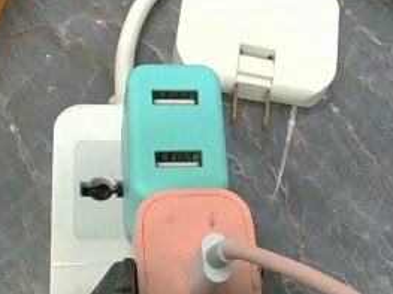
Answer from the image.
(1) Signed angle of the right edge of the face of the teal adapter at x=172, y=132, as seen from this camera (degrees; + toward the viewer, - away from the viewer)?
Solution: -4
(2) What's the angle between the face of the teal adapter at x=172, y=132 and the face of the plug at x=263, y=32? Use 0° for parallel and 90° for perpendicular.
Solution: 3°
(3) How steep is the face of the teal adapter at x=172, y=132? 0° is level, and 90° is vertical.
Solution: 3°
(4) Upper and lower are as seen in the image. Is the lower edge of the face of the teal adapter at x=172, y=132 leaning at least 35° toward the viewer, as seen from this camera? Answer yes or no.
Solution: No
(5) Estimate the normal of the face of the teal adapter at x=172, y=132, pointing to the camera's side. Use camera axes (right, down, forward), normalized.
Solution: (0.09, -0.41, -0.91)
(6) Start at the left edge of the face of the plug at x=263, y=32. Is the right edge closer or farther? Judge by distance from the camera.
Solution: Farther
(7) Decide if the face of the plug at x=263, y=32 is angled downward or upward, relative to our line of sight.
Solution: Up
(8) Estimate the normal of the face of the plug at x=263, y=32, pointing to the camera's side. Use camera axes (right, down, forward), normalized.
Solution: (0.11, -0.37, -0.92)
